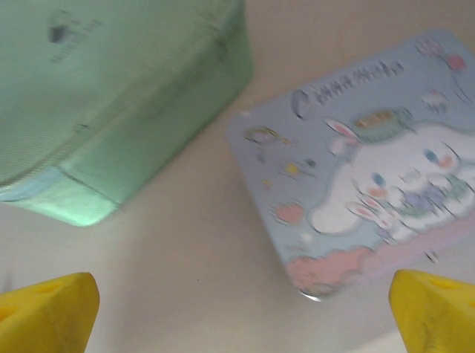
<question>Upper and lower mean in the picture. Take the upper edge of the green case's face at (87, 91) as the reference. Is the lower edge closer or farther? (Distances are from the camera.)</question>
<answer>closer</answer>
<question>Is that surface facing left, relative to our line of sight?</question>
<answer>yes</answer>
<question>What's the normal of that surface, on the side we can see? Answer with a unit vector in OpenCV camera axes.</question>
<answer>(-0.15, -0.38, -0.91)</answer>
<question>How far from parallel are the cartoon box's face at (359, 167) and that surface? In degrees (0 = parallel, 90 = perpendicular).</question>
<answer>5°</answer>
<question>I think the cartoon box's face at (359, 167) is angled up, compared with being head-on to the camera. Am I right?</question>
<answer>yes</answer>
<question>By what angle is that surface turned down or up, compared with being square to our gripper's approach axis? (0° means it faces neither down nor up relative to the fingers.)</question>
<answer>up by 45°</answer>
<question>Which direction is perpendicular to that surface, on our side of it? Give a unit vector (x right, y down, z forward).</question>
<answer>(-0.11, -0.31, -0.94)</answer>
